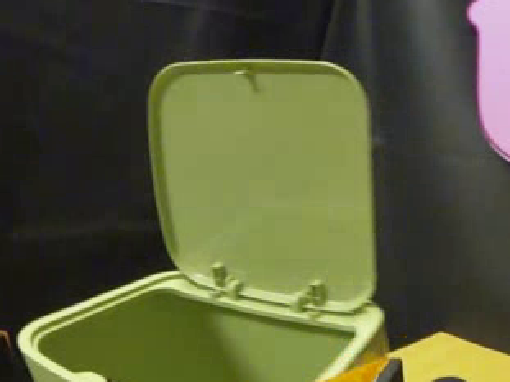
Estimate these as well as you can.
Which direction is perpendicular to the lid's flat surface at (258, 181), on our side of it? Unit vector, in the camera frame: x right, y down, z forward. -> x=-0.54, y=0.28, z=-0.79
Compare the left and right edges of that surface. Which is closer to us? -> right
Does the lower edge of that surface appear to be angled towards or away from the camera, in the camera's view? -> away
